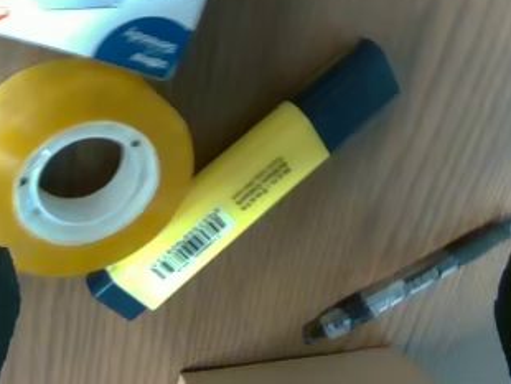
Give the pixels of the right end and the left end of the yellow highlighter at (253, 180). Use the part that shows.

(384, 53) and (112, 316)

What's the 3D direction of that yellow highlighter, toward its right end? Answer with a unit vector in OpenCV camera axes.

x=0.72, y=-0.69, z=0.01

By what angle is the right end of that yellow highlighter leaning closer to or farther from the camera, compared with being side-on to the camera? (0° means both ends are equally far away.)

Farther from the camera by 1 degree.

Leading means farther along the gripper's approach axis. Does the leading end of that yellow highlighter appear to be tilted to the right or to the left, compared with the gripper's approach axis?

To the right.

